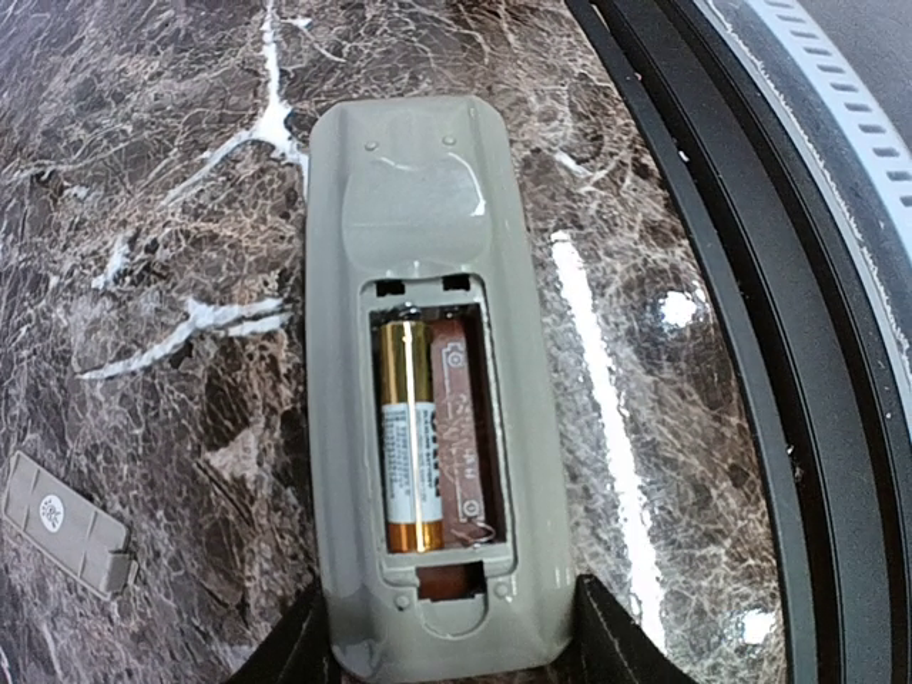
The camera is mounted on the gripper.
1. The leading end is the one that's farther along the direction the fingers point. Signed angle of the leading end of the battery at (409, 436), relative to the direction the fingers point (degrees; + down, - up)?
-52
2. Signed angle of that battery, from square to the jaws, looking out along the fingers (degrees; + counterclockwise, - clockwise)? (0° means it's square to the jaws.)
4
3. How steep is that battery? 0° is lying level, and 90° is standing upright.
3 degrees
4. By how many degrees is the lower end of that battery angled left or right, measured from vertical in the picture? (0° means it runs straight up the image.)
3 degrees right
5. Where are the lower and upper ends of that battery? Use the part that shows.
(417, 552) and (403, 320)
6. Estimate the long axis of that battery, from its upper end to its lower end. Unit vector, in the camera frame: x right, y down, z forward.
(0.07, 0.96, -0.25)
